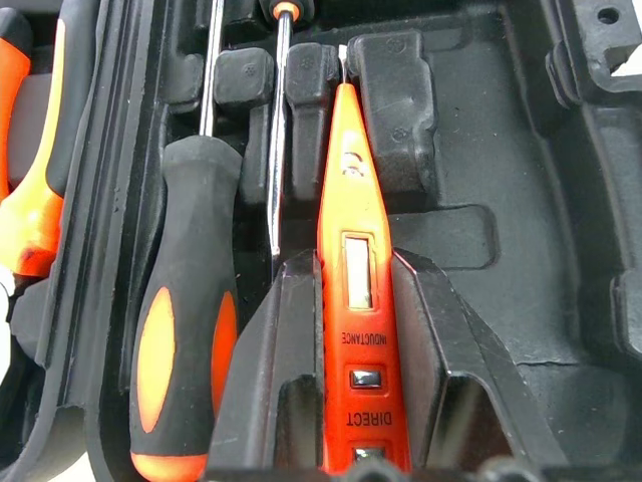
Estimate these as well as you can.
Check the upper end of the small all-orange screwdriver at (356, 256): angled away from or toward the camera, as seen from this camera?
Away
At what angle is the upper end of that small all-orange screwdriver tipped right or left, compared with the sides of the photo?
Left by 3°
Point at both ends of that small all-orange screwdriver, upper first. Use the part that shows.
(343, 46) and (368, 473)
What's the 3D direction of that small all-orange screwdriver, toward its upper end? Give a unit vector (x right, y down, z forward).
(-0.01, -0.87, 0.49)
